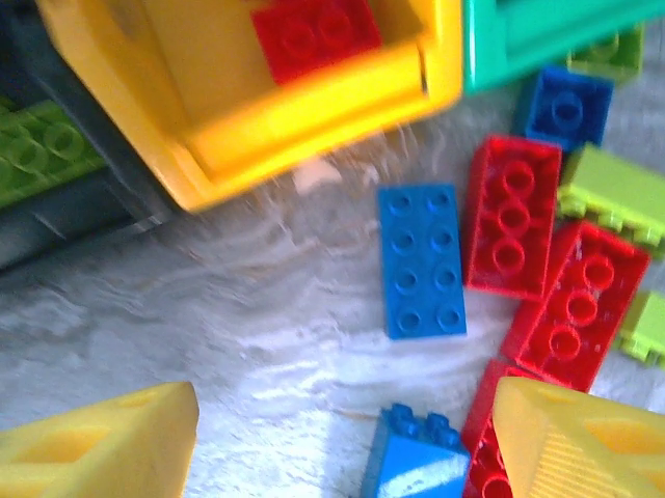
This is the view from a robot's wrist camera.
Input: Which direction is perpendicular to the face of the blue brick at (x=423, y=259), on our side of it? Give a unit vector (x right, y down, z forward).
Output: [-0.03, -0.07, -1.00]
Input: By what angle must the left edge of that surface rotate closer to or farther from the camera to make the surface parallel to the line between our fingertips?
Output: 0°.
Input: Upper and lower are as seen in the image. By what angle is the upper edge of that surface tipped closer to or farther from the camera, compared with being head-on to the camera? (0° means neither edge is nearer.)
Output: 3° farther from the camera.
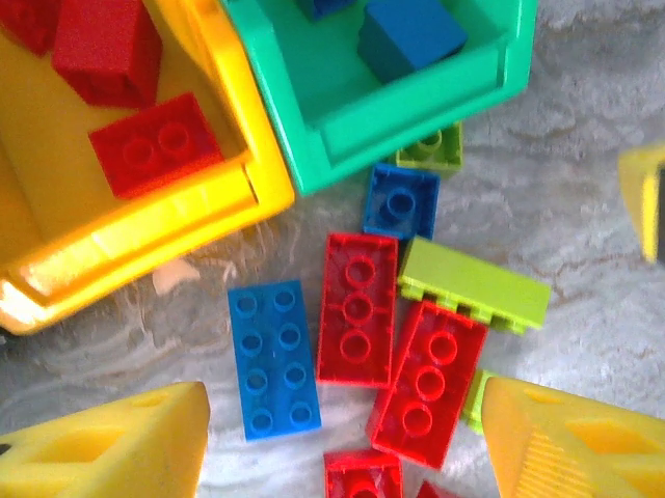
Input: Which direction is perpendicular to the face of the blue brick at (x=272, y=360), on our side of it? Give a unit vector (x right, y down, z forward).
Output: [0.07, -0.16, -0.98]
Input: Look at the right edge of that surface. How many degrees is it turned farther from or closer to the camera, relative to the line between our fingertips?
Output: 6° farther from the camera.
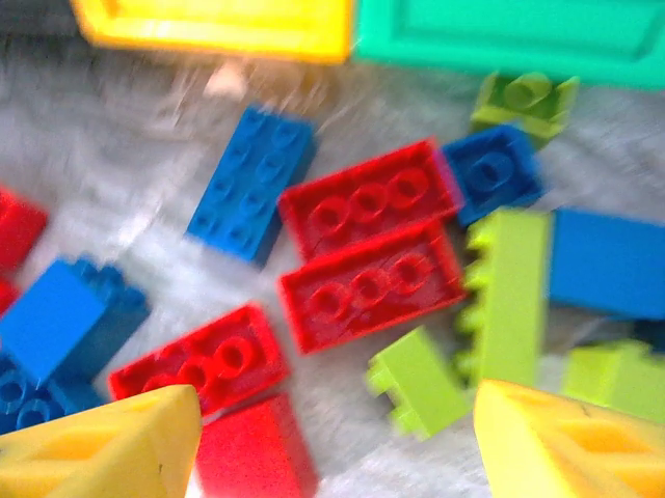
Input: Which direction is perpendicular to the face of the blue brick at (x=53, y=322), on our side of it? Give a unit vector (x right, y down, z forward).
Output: [-0.11, -0.17, -0.98]
